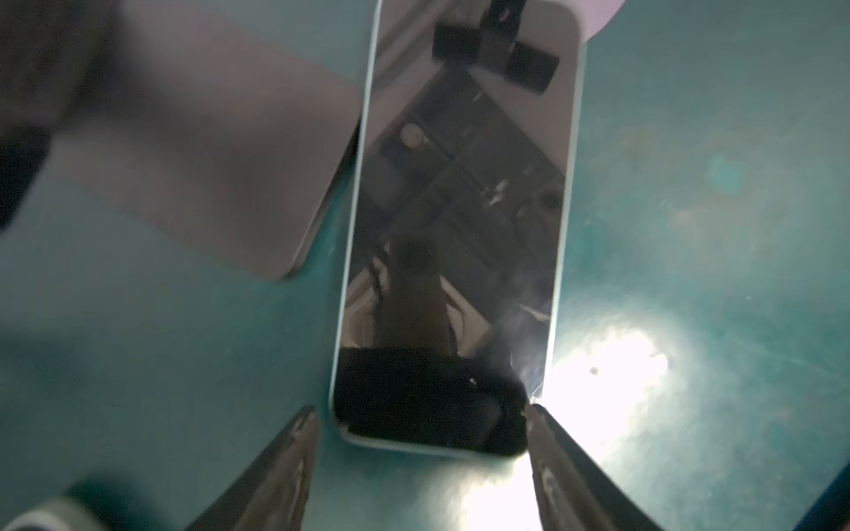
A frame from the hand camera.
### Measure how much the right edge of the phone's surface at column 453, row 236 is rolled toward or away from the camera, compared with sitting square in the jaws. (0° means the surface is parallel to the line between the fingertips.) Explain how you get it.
Normal (right, down, forward): (0.04, -0.02, -1.00)
Line between the fingertips: (1.00, 0.00, 0.03)
Result: 1 deg away.

